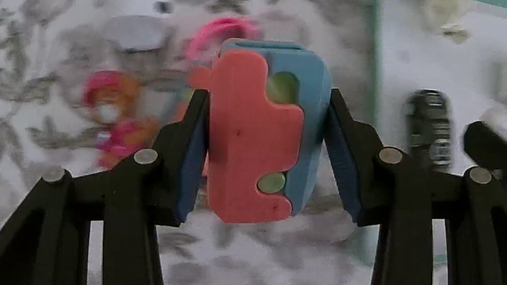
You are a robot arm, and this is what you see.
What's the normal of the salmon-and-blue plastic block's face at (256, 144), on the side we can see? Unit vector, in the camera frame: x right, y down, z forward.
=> x=0.11, y=0.36, z=-0.93
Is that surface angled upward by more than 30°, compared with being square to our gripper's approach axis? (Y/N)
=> N
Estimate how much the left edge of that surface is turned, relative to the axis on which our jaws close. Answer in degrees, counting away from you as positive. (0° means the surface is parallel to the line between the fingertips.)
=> -8
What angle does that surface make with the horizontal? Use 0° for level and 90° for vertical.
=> 25°.
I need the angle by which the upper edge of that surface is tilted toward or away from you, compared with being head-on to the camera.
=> Toward me by 21°.
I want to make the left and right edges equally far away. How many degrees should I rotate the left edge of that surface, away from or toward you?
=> Turn it away from me by 8°.
